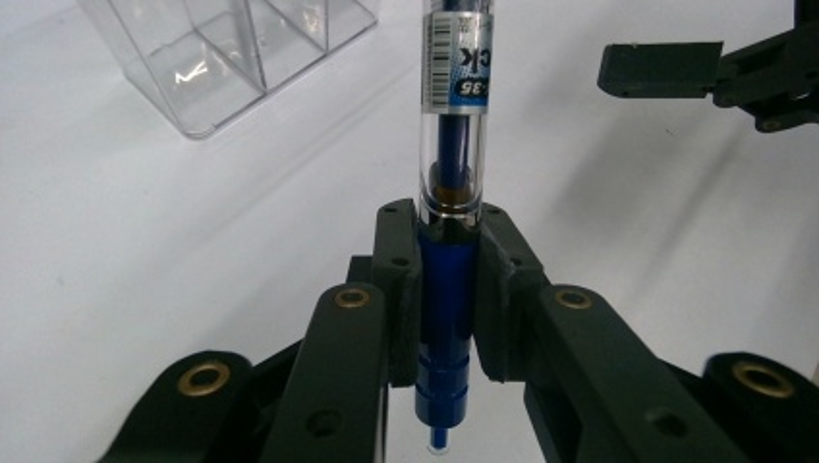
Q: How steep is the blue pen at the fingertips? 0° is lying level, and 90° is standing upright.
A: 32°
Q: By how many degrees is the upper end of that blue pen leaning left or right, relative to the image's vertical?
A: 3° right
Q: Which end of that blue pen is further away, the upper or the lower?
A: The lower end
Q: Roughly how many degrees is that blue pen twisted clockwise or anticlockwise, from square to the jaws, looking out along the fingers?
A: 2° clockwise
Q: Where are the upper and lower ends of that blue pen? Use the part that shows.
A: <459, 0> and <438, 452>
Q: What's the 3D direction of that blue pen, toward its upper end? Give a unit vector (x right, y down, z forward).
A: x=0.03, y=-0.98, z=-0.18
